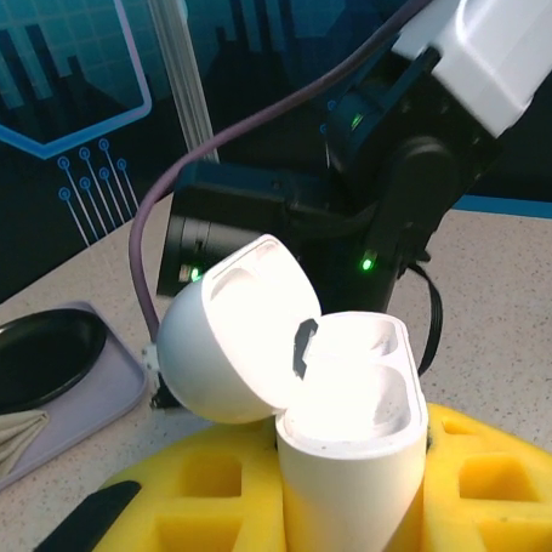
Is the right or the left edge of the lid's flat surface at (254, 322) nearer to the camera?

Left

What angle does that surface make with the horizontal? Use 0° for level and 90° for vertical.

63 deg

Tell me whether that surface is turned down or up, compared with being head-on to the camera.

Up

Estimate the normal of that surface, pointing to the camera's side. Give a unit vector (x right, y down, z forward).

[0.80, -0.49, -0.36]

